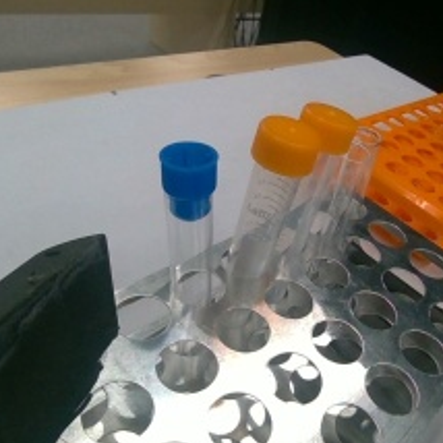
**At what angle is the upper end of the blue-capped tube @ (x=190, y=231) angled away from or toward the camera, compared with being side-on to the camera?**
Toward the camera by 50°.

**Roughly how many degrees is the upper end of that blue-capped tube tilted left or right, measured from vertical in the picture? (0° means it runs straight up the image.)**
Left by 2°.

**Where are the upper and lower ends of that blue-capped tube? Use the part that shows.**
(x=187, y=141) and (x=193, y=319)

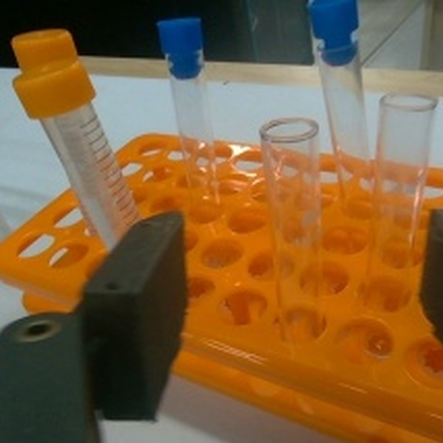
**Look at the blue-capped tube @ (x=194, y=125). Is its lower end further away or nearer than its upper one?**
Further away.

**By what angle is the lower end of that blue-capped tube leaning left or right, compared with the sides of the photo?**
Right by 9°.

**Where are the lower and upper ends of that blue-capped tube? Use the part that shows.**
(x=208, y=220) and (x=178, y=18)

